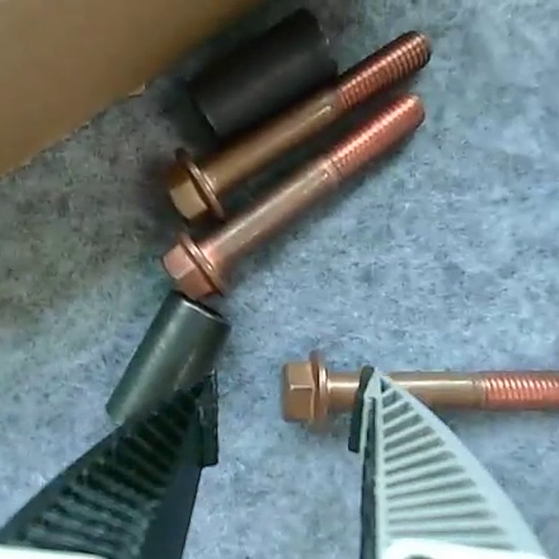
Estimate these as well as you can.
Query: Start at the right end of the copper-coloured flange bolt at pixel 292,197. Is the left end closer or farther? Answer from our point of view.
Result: Closer.
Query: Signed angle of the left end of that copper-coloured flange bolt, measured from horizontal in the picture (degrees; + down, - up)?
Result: 36
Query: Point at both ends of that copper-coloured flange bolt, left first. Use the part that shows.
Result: 175,283 and 422,103
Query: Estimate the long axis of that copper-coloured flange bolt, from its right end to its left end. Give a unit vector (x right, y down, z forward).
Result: (-0.79, 0.59, -0.15)
